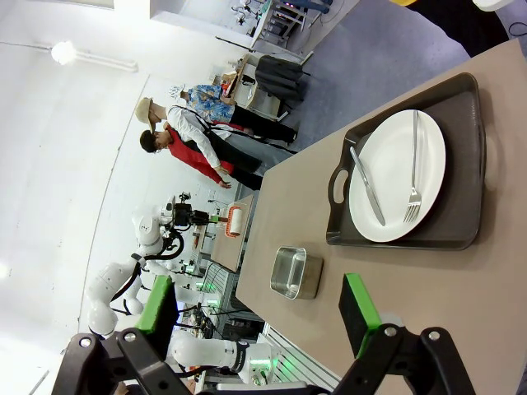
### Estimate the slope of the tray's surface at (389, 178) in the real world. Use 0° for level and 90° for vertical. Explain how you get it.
Normal (right, down, forward): (-0.88, -0.29, -0.38)
Up: (-0.91, -0.28, -0.30)
Result: 5 deg

